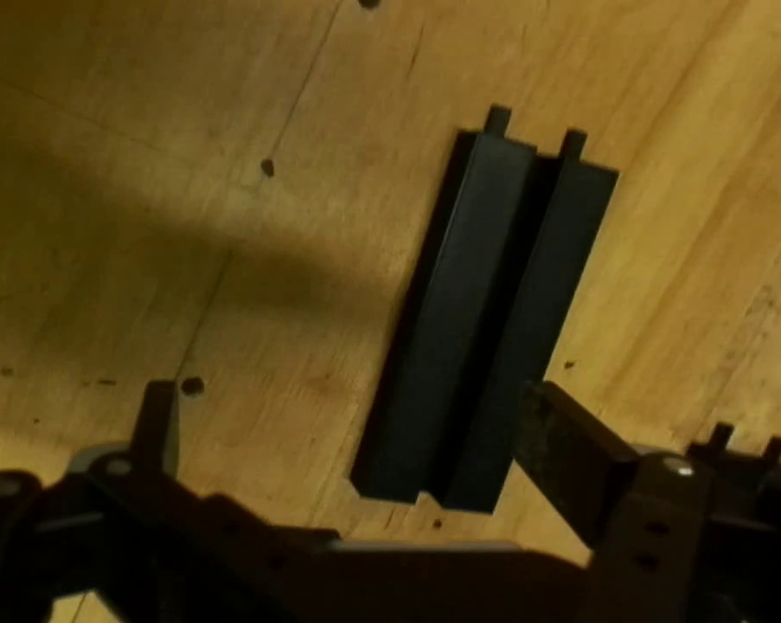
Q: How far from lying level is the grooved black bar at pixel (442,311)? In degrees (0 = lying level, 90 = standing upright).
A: 0 degrees
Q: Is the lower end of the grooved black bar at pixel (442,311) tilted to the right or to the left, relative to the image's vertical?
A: left
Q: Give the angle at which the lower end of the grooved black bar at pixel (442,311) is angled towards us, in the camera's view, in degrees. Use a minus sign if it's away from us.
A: -8
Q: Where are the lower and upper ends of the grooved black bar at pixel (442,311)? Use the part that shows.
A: (382,502) and (507,108)
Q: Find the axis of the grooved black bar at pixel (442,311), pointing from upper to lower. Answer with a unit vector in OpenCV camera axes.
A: x=-0.28, y=0.95, z=0.14
